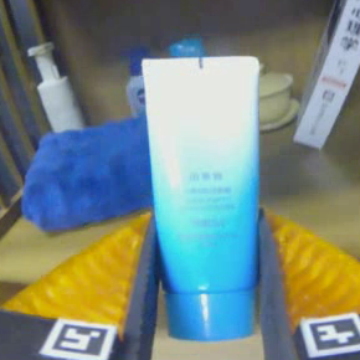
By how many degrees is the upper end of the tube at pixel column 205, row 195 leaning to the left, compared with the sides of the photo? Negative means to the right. 2
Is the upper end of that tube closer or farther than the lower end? closer
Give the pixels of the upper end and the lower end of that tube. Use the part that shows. column 200, row 47 and column 211, row 341
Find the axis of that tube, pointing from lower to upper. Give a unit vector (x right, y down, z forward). x=-0.03, y=-0.99, z=-0.11
